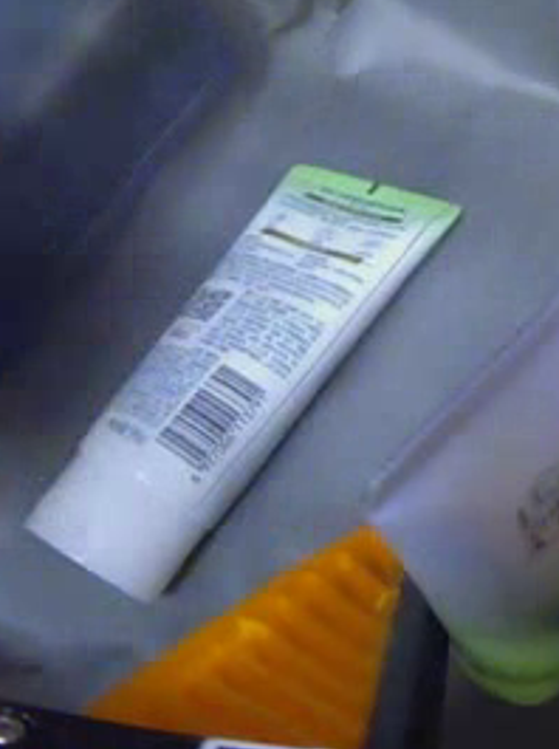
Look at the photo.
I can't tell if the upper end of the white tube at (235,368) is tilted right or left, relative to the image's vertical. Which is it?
right
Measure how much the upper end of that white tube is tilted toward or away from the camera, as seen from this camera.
away by 8°
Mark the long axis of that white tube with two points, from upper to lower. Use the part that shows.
(393,166) and (83,571)
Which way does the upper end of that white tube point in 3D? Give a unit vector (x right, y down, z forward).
[0.55, -0.82, 0.14]
